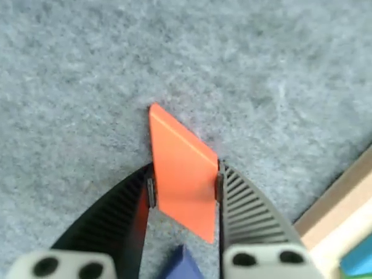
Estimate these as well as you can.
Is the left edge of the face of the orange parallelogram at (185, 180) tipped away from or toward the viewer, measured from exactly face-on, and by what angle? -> 6 deg away
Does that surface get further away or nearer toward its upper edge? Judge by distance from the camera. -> Nearer
